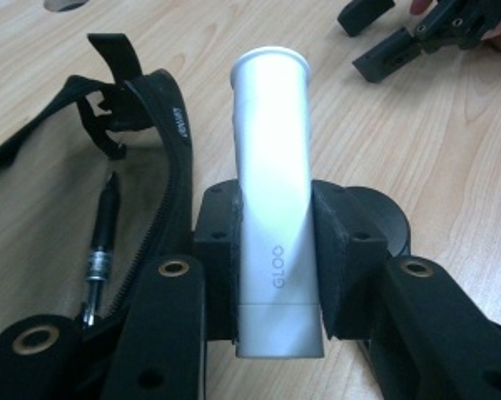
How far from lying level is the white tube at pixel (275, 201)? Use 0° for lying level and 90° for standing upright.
10°

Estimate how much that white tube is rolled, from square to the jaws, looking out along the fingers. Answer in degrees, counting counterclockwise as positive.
1

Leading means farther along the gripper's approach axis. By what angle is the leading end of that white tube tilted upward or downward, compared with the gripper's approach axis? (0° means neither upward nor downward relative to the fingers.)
Upward by 50°

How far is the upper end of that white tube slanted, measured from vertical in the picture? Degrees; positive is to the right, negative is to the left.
-3

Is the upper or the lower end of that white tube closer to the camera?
The lower end

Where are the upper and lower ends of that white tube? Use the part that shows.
(266, 47) and (283, 357)

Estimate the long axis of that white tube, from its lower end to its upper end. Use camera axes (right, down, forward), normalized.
[-0.02, -0.92, 0.39]

